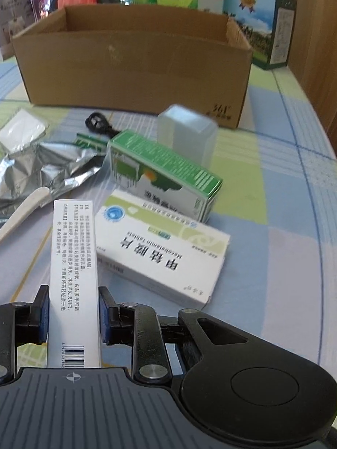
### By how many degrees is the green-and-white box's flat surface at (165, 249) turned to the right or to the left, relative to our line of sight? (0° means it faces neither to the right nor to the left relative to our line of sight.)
8 degrees right

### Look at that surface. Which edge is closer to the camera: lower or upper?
lower

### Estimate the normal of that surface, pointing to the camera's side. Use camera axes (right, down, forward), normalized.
x=0.13, y=-0.57, z=-0.81

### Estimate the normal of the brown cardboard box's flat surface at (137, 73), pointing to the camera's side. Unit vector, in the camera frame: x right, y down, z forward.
x=-0.16, y=0.82, z=-0.54

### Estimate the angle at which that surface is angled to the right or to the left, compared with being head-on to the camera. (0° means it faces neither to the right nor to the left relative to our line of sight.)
11 degrees left

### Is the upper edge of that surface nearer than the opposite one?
yes

